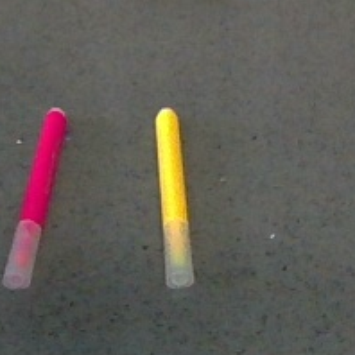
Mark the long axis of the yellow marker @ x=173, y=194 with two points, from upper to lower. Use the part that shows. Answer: x=166, y=108 and x=180, y=287
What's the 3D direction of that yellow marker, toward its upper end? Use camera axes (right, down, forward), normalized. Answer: [-0.07, -0.76, 0.65]
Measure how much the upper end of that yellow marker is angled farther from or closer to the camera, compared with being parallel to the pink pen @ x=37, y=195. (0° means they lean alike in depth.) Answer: 2 degrees closer
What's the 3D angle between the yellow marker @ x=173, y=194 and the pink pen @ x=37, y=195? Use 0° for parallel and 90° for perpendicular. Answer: 6 degrees
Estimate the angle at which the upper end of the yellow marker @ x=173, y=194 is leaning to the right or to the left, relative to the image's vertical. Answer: 5 degrees left
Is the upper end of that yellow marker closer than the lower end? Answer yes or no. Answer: No
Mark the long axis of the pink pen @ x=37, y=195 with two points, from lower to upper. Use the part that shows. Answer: x=14, y=289 and x=59, y=108
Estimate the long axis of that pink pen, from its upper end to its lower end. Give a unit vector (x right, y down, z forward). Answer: [-0.03, 0.74, -0.67]
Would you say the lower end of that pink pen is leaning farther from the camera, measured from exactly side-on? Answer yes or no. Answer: No
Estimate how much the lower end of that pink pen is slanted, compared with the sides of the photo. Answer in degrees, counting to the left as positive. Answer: 14
